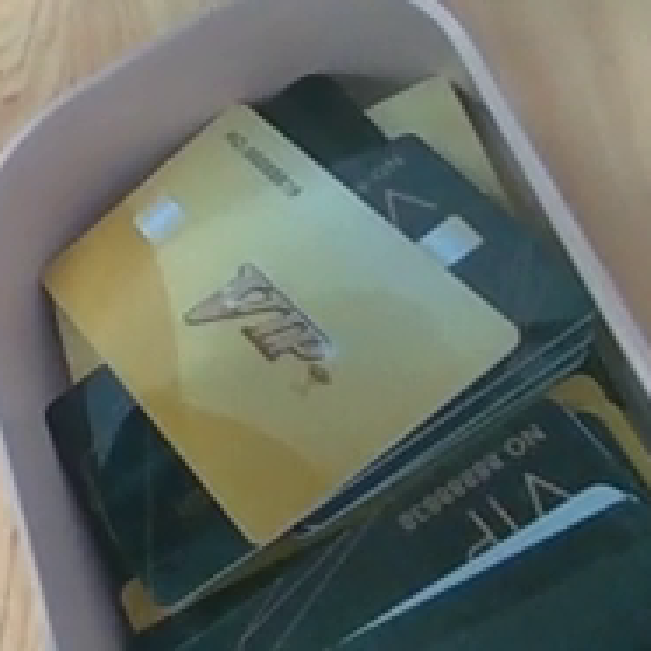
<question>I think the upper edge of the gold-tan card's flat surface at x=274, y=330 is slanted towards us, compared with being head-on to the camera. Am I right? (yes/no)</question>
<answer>no</answer>
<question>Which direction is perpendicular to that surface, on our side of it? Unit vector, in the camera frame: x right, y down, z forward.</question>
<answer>x=-0.39, y=-0.49, z=-0.78</answer>
